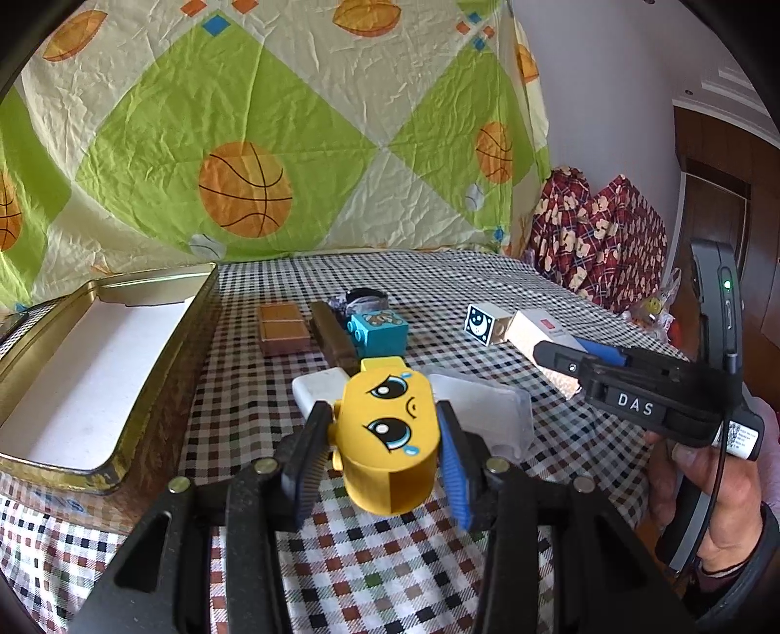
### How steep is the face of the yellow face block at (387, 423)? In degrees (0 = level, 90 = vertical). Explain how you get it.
Normal (right, down, forward): x=-0.03, y=-0.90, z=-0.43
Up: x=0.10, y=-0.90, z=-0.42
Result: 8 degrees

